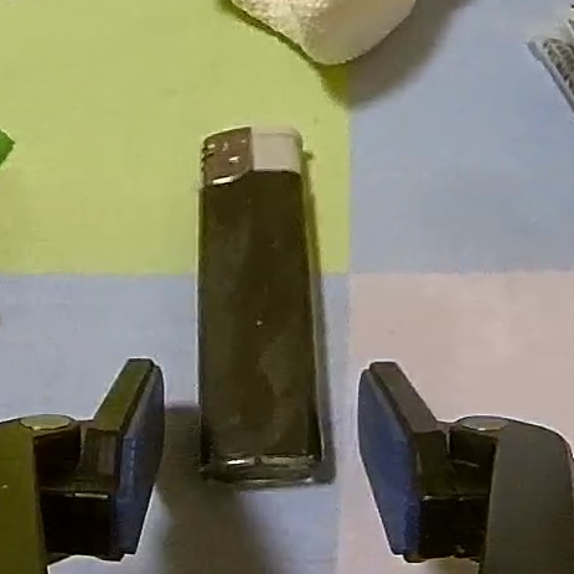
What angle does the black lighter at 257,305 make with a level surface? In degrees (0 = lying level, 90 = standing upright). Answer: 1°
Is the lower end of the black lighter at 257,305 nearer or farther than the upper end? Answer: Nearer
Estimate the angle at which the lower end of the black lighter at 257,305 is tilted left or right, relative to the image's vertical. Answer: Right by 2°
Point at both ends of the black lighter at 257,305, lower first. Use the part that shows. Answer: 262,482 and 253,128
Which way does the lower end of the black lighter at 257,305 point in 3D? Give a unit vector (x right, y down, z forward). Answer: x=0.04, y=0.84, z=-0.54
